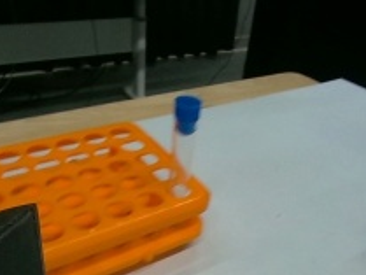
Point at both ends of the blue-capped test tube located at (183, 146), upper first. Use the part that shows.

(188, 95) and (179, 196)

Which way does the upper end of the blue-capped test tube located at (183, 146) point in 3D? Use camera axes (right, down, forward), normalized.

x=0.08, y=-0.85, z=-0.52

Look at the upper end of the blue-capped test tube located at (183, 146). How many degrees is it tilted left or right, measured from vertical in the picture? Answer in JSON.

{"direction": "right", "degrees": 5}

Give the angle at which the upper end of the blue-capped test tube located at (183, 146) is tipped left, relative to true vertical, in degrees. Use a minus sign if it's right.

0

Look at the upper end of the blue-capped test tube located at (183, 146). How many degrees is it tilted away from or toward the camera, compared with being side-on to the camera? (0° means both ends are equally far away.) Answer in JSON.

{"direction": "toward", "degrees": 34}

